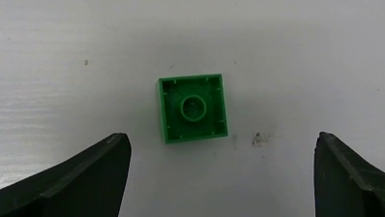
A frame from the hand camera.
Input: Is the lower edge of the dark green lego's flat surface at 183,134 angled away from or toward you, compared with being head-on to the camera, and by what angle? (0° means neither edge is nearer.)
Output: 1° toward me
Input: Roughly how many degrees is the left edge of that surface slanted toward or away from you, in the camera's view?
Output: 11° toward me
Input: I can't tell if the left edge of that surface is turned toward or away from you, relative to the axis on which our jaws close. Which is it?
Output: Toward me
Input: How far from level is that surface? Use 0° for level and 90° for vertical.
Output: 1°
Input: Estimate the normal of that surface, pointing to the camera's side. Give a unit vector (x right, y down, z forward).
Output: (0.21, -0.09, -0.97)
